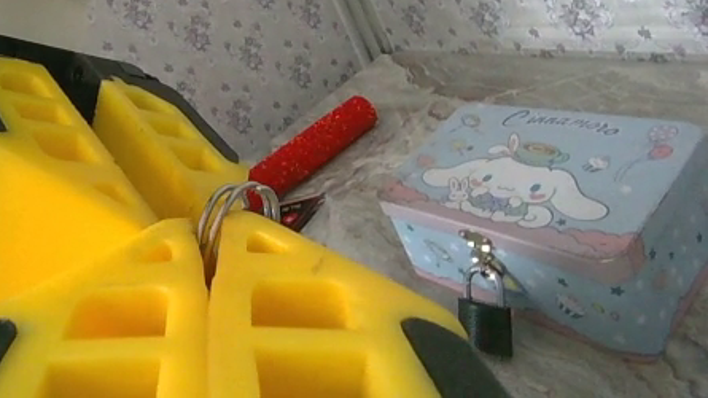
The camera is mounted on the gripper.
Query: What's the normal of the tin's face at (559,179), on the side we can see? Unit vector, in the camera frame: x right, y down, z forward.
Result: x=-0.37, y=-0.76, z=-0.54
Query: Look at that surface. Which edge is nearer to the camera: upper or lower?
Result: Lower.
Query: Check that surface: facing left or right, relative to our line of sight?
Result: Left.
